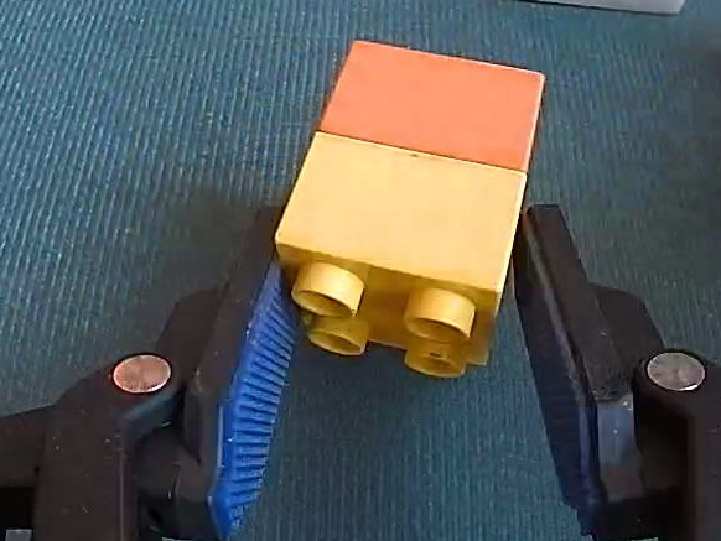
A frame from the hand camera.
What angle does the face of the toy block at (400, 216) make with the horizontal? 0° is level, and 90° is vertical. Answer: 6°.
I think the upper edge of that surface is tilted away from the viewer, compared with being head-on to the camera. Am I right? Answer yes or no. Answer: Yes.
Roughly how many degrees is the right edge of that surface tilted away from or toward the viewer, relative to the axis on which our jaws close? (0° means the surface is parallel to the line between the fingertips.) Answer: 0°.
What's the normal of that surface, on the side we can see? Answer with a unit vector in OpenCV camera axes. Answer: x=-0.04, y=-0.42, z=-0.91
